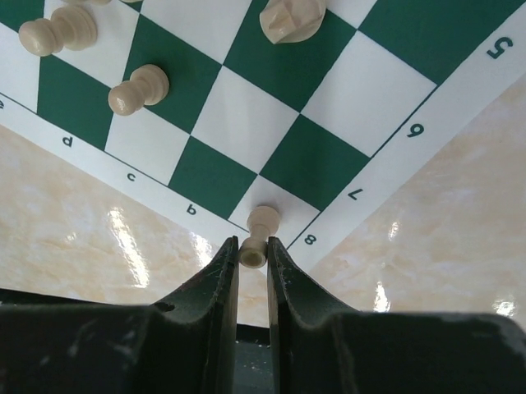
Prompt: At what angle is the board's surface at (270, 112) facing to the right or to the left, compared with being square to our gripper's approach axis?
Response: Left by 13 degrees.

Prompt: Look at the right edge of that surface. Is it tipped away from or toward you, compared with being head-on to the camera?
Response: Toward.

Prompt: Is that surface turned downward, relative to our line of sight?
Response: Yes.

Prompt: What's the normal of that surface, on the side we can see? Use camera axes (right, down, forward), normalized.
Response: (-0.21, 0.58, -0.79)

